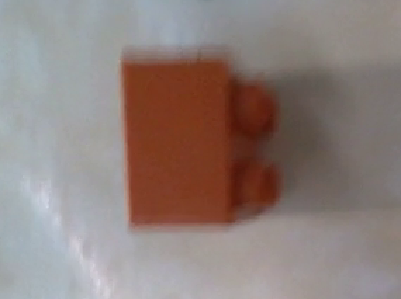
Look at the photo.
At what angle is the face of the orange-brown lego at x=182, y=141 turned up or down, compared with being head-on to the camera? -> up by 4 degrees
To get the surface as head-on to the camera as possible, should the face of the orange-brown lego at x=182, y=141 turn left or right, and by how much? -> turn it right by 16 degrees
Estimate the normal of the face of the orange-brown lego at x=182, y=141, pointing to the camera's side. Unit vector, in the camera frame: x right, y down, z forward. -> (-0.25, -0.06, -0.97)
